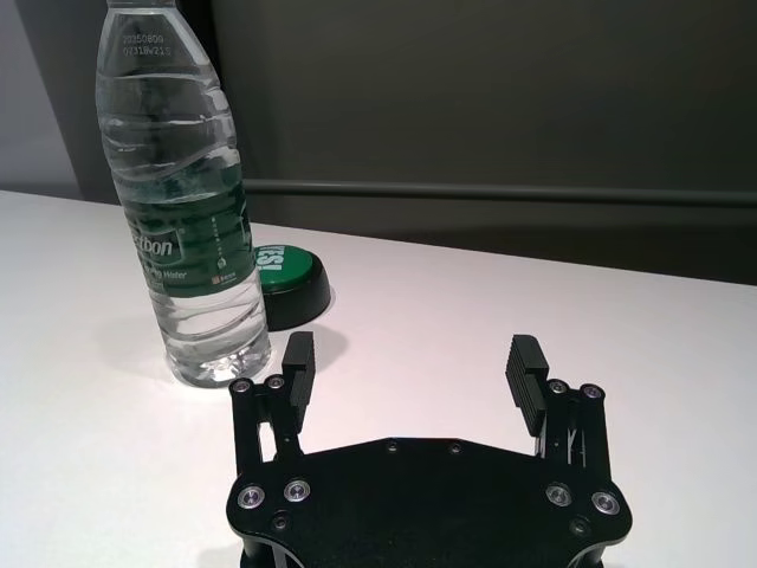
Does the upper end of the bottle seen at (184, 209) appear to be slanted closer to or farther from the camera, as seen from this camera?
closer
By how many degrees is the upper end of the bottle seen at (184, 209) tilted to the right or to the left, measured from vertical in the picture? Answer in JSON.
{"direction": "left", "degrees": 14}
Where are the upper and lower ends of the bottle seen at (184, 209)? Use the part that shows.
(131, 0) and (228, 383)
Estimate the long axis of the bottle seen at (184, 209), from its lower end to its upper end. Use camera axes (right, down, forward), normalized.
(-0.04, -0.87, -0.48)
